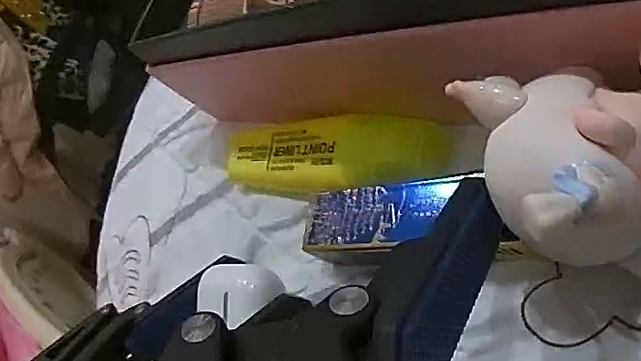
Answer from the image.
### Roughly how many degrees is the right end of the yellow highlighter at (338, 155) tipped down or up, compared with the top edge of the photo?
Up by 5°.

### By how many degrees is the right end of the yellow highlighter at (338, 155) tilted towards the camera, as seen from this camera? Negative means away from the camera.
48

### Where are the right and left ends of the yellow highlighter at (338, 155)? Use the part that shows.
(451, 143) and (226, 164)

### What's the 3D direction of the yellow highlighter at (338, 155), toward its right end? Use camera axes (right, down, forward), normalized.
(0.67, -0.05, -0.74)

